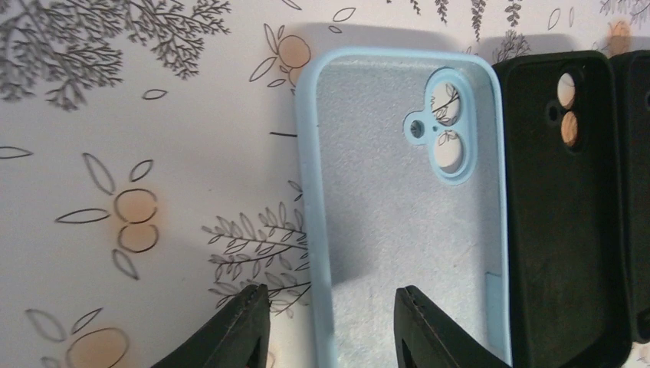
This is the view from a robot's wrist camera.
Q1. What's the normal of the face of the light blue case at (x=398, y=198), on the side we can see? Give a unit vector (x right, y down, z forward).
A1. [0.40, 0.05, -0.91]

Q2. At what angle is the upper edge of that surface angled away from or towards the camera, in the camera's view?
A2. towards by 6°

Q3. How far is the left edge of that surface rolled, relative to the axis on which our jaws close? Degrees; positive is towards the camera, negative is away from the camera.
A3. 25

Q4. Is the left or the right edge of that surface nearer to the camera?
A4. left

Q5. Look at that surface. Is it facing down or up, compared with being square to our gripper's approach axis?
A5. up

